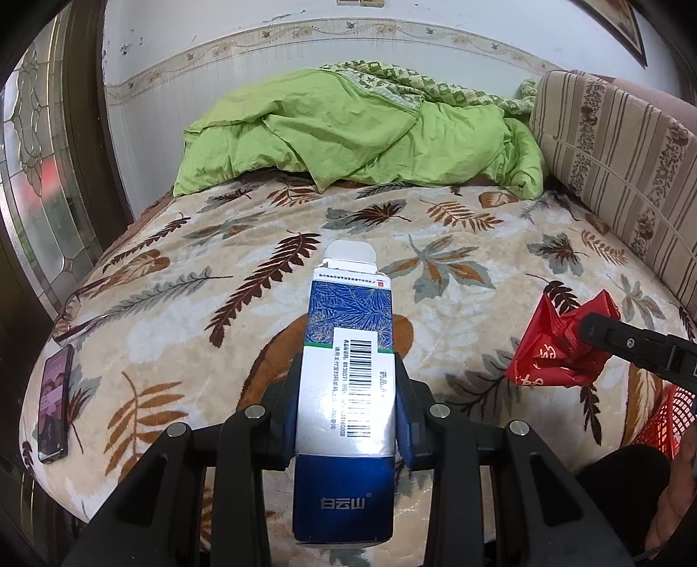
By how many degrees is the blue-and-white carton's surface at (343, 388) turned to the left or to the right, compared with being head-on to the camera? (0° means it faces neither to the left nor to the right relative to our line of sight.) Right by 8 degrees
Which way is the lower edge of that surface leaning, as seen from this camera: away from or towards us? Towards
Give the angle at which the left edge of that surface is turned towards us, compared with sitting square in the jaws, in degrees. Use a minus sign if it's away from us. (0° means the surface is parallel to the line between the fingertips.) 8
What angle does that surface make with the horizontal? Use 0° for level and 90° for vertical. 23 degrees
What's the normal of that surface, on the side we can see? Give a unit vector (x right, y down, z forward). (0.16, -0.53, -0.84)
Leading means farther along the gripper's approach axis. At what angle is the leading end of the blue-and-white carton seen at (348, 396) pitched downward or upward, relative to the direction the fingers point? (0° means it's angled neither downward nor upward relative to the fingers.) Up by 44 degrees
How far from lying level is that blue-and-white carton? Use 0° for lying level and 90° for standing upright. 20 degrees
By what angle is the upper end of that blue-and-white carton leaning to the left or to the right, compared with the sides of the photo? Right by 1 degree
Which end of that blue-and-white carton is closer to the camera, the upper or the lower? Lower
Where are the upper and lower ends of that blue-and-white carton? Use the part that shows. (351, 240) and (343, 547)
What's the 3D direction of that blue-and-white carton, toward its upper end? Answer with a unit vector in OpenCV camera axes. (0.02, -0.84, 0.54)
